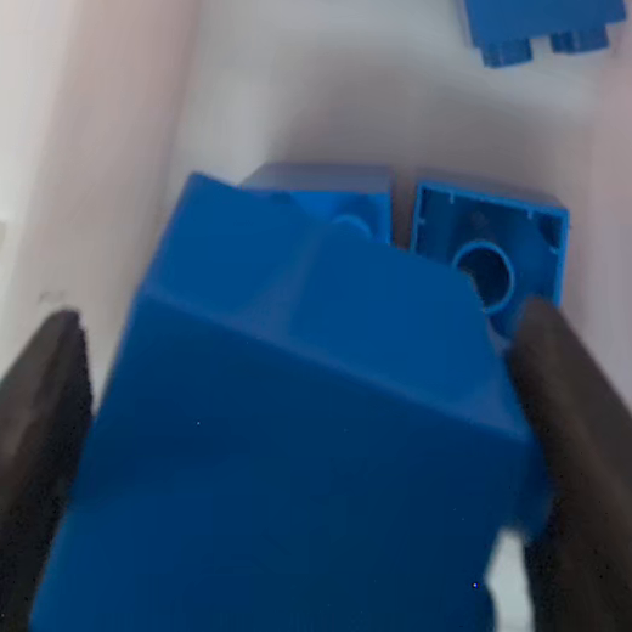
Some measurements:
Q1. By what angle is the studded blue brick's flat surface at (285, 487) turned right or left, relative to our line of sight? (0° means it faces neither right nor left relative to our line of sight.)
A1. 7° left

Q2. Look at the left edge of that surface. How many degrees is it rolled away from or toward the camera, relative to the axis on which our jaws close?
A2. 6° away

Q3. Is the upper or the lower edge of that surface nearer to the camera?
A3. upper

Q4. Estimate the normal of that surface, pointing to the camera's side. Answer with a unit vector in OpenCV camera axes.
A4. (-0.07, 0.36, -0.93)

